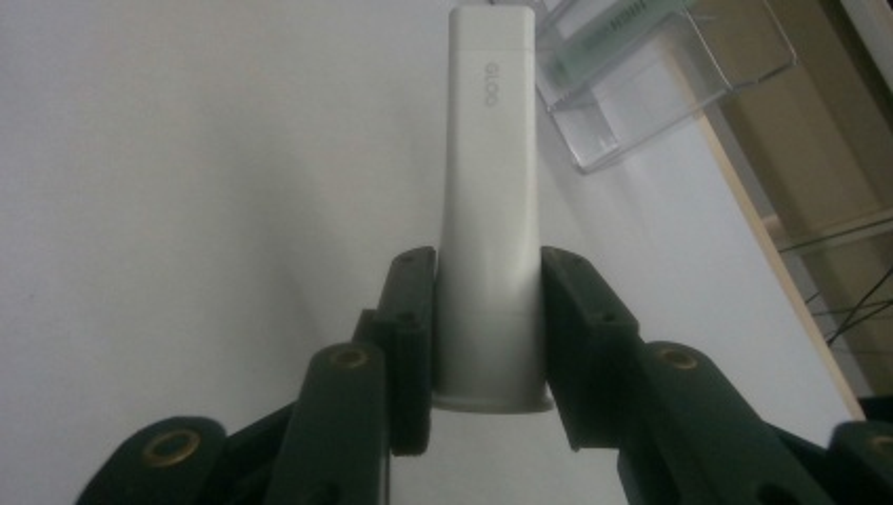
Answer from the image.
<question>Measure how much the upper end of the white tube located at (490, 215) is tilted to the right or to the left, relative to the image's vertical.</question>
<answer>2° to the right</answer>
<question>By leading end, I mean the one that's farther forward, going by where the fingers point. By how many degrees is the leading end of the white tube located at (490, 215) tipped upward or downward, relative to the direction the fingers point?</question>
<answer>60° upward</answer>
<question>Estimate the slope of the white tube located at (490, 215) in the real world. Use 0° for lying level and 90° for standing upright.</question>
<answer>11°</answer>
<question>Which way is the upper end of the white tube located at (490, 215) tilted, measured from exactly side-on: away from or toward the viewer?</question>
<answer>away from the viewer</answer>
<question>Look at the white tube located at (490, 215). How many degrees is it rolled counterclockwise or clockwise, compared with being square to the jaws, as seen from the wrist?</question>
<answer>3° clockwise</answer>
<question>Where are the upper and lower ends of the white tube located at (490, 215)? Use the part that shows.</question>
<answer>(496, 5) and (485, 411)</answer>
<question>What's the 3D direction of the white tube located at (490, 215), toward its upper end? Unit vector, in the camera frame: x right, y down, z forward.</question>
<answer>[0.05, -0.98, 0.20]</answer>
